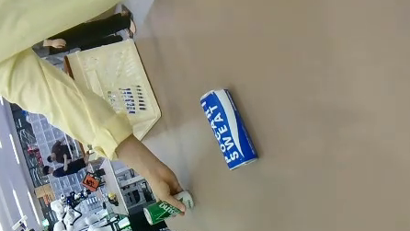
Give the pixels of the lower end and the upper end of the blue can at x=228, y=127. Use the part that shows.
x=244, y=164 and x=212, y=90
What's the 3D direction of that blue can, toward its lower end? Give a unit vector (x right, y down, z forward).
[0.38, 0.90, -0.23]
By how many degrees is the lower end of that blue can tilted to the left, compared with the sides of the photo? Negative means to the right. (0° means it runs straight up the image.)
-23
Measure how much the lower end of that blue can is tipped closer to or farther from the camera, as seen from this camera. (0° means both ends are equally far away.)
Closer by 10 deg
